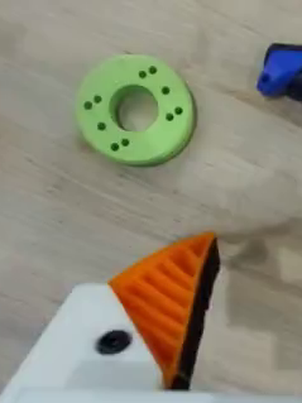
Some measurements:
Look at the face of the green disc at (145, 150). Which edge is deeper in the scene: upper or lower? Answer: upper
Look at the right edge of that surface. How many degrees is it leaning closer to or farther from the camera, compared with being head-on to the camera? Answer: 13 deg closer
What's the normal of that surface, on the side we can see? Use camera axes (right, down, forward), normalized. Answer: (-0.22, -0.08, -0.97)
